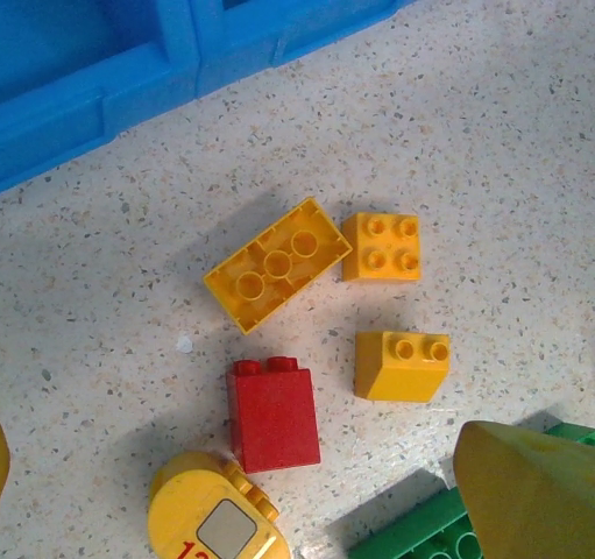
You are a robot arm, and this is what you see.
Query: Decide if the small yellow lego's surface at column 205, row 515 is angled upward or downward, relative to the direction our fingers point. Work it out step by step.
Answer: Normal (right, down, forward): x=0.27, y=-0.15, z=-0.95
Fingers: x=-0.13, y=-0.46, z=0.88
Result: Up
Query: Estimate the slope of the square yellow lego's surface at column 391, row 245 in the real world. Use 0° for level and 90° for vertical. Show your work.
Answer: Normal (right, down, forward): x=0.27, y=-0.15, z=-0.95
Up: x=0.29, y=-0.13, z=-0.95
Result: 1°
